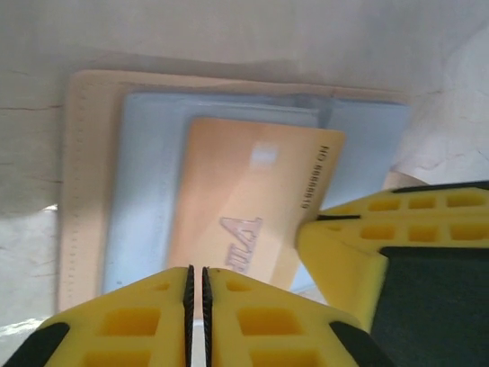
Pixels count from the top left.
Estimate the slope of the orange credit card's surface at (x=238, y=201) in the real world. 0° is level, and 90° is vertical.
19°
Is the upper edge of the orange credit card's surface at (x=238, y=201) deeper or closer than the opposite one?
closer
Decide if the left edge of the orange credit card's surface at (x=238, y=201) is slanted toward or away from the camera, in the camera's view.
toward
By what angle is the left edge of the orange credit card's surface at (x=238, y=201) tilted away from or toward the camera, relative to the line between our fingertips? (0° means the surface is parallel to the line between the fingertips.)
10° toward
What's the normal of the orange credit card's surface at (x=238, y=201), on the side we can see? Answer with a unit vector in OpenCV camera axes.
[0.29, 0.46, -0.84]
